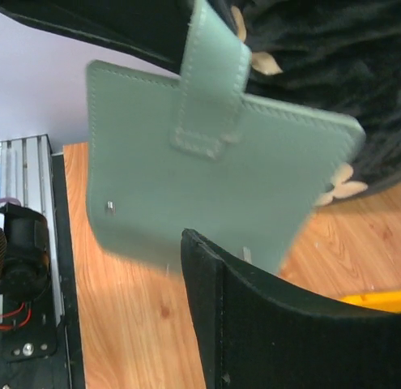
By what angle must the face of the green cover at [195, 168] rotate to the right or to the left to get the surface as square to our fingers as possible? turn it 29° to the right
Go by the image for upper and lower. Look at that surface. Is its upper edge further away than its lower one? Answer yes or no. no
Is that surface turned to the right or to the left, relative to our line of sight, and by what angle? 21° to the left
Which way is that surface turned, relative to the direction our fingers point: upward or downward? upward
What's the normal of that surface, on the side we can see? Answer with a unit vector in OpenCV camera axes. [-0.30, 0.58, -0.76]
